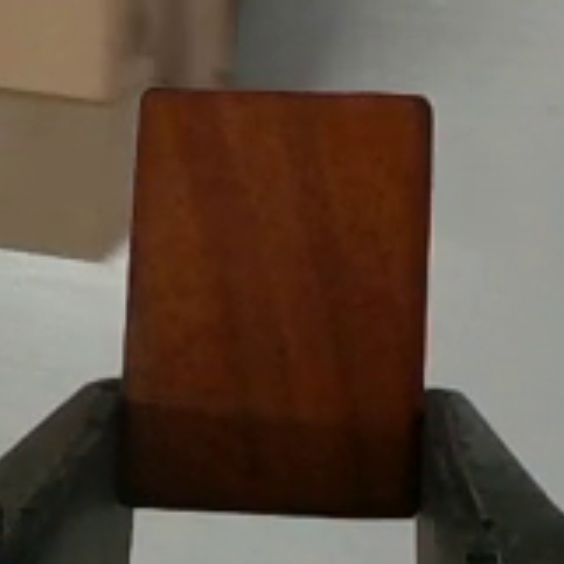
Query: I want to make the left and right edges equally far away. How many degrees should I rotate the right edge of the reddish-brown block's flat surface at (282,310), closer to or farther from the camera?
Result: Turn it 3° farther from the camera
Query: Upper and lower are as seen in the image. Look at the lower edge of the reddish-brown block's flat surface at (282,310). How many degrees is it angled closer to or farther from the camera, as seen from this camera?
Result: 3° closer to the camera
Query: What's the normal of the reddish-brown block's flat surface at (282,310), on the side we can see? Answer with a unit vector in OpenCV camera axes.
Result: [-0.05, -0.07, -1.00]
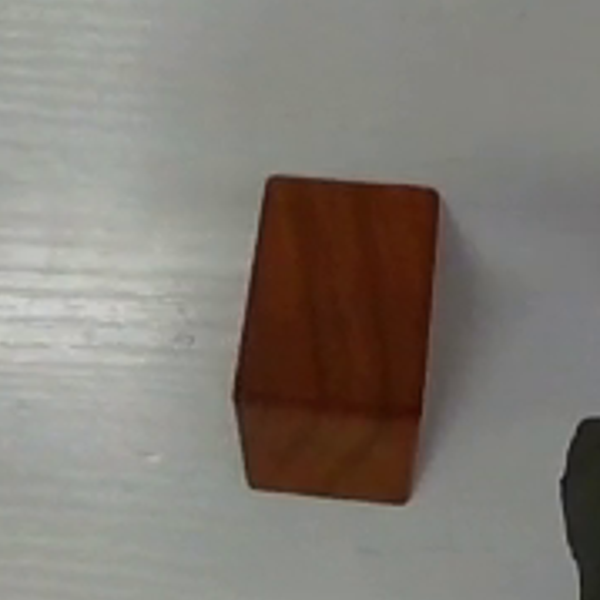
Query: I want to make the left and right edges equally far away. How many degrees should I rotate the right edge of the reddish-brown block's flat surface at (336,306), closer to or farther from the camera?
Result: Turn it 1° farther from the camera
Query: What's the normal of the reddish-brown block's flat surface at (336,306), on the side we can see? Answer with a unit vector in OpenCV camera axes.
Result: [-0.03, -0.46, -0.89]
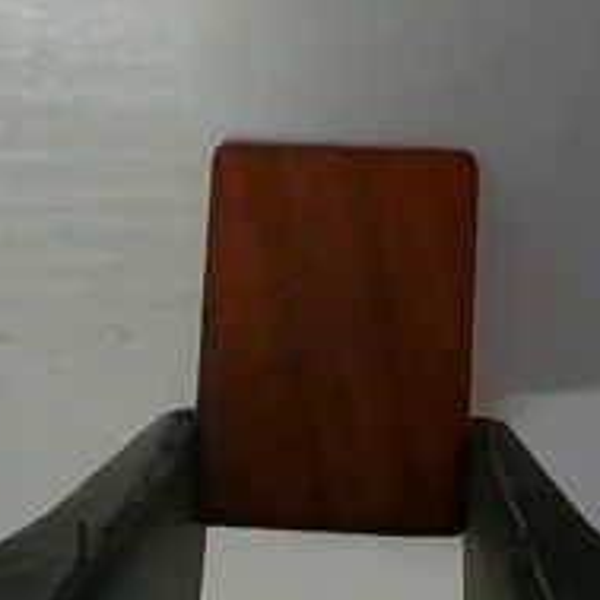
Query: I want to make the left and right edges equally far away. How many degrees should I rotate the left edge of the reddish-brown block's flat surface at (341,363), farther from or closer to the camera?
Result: Turn it 3° closer to the camera
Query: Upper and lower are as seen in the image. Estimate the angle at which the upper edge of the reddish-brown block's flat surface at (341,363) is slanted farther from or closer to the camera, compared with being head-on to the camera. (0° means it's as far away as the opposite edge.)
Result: 6° closer to the camera
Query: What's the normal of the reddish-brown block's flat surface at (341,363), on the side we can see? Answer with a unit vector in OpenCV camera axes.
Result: [-0.08, 0.06, -0.99]
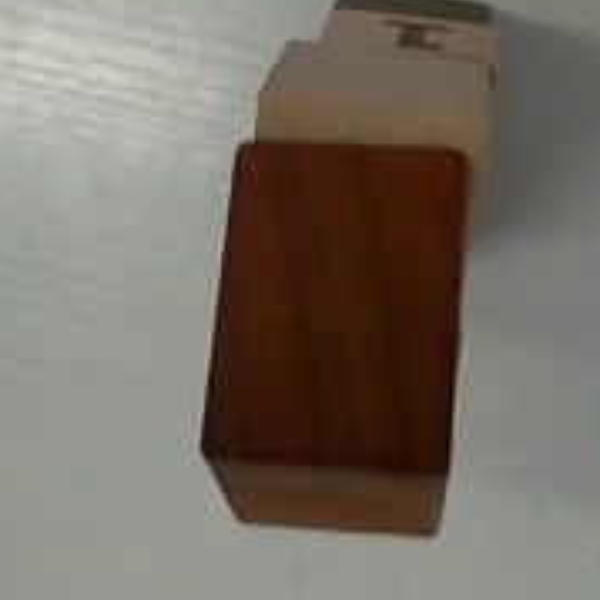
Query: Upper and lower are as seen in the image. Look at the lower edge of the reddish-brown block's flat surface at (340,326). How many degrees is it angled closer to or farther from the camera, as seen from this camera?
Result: 11° closer to the camera
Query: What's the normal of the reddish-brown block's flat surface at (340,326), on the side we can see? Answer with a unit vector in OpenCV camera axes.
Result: [-0.08, -0.21, -0.97]
